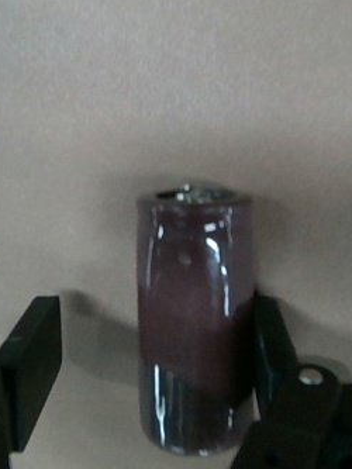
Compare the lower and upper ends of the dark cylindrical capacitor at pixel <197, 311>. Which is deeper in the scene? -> Lower
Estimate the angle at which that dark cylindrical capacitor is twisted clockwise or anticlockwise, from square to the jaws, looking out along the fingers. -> Clockwise by 3 deg
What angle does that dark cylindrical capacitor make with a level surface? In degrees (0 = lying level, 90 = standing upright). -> 0 deg
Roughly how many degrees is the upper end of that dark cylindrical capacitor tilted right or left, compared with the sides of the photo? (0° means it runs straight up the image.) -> Right by 2 deg
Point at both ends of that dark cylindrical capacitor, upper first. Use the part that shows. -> <202, 185> and <191, 454>
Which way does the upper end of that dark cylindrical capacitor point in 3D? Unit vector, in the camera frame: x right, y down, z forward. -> [0.04, -0.98, -0.21]
